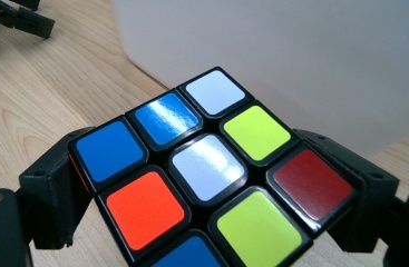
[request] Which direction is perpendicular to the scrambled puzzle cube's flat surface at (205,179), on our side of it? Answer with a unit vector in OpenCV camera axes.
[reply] x=0.09, y=-0.52, z=-0.85
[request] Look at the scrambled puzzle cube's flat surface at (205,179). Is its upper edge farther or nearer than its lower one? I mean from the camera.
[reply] Farther
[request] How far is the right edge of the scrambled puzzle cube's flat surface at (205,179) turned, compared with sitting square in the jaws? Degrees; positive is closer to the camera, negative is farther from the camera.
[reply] 2
